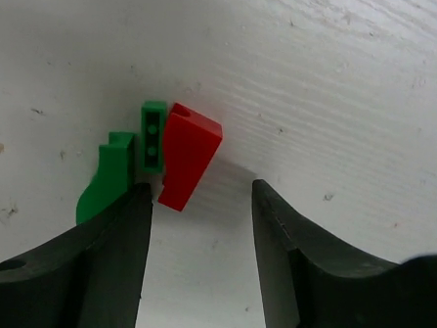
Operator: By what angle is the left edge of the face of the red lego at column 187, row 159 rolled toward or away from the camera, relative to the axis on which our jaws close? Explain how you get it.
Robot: Normal (right, down, forward): x=0.01, y=0.42, z=-0.91
Line between the fingertips: x=1.00, y=-0.01, z=0.00
Result: 0 deg.
